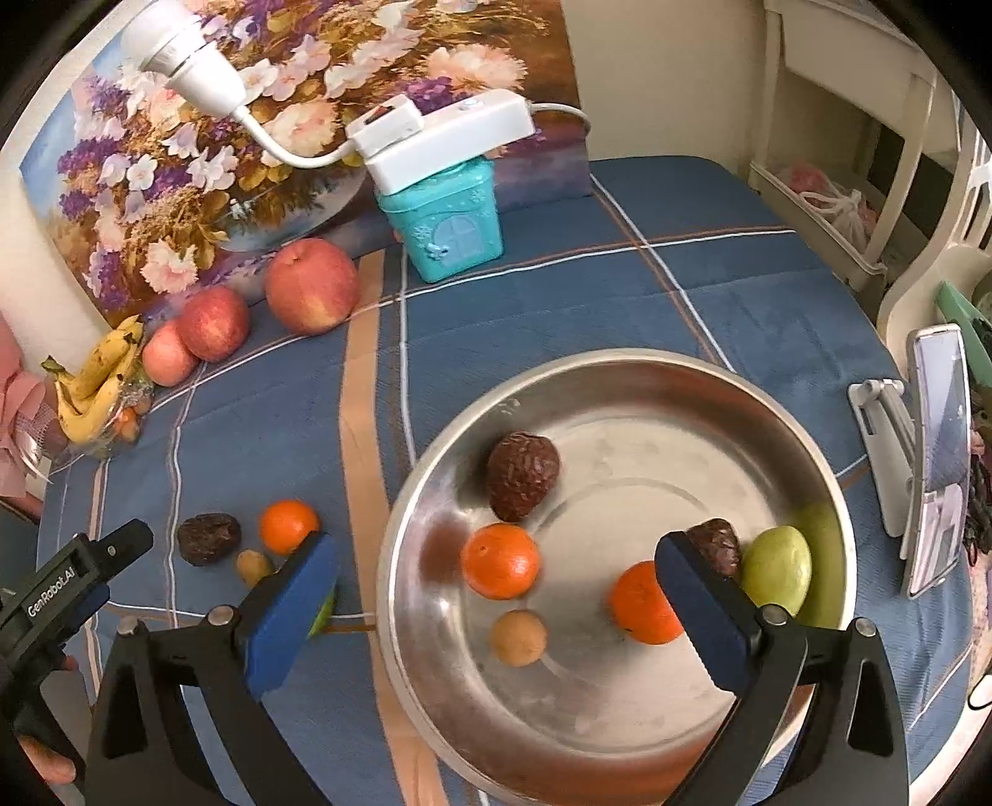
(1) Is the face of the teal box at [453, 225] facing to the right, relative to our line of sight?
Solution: yes
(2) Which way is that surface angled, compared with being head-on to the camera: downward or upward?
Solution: down
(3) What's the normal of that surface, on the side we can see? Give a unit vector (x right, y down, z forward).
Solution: [0.39, 0.80, -0.46]
